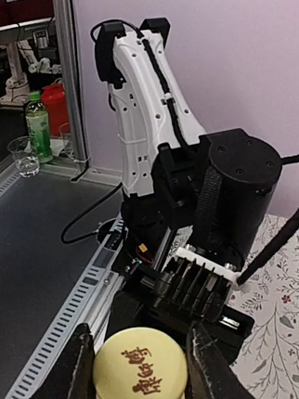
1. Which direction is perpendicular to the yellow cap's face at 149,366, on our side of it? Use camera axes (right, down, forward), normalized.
(0.06, -0.62, -0.78)
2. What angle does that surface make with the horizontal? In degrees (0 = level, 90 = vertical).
13°
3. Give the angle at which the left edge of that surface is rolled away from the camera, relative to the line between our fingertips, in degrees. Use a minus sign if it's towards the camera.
-3
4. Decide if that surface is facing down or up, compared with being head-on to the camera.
up
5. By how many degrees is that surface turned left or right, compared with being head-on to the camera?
right by 4°
